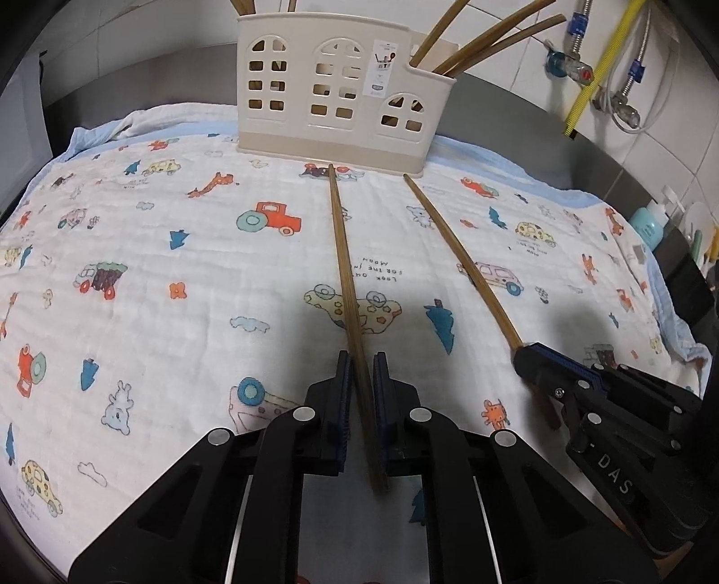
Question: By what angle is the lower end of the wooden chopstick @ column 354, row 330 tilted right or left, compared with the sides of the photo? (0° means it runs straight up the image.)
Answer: 9 degrees right.

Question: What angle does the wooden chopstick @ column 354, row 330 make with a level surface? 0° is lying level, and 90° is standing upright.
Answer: 0 degrees.

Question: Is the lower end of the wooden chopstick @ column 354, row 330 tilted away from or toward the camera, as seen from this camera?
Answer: Toward.

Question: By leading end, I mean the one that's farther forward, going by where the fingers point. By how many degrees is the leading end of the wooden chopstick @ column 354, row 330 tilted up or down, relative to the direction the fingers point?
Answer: 39 degrees up.

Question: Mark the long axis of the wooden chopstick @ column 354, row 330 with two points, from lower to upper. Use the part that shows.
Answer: column 380, row 494 and column 330, row 164

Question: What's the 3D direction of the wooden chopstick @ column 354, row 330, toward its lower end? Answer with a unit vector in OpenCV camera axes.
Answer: [0.14, 0.81, -0.57]

